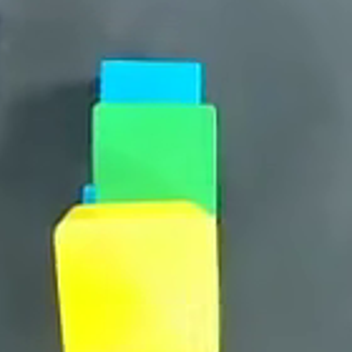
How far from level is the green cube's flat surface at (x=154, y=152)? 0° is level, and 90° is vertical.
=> 1 degree
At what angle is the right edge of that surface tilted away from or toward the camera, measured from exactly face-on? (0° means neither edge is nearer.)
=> 4 degrees away from the camera
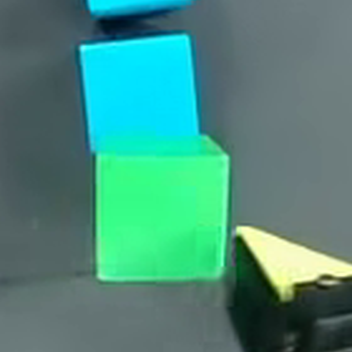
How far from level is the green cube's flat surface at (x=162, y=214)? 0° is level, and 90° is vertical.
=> 1 degree
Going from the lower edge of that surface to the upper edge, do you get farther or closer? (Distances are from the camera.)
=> closer
